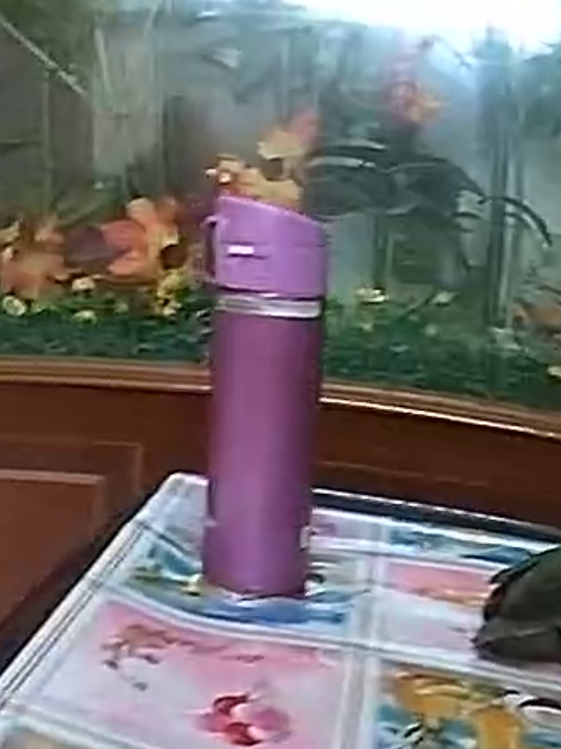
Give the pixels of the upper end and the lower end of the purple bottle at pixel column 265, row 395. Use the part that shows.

column 271, row 197 and column 252, row 595

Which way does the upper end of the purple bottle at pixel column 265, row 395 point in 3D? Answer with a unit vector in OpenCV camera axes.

x=0.07, y=-0.98, z=-0.17

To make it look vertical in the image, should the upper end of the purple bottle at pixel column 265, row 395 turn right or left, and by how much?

turn it left by 3 deg

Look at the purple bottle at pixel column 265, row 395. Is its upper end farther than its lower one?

nope

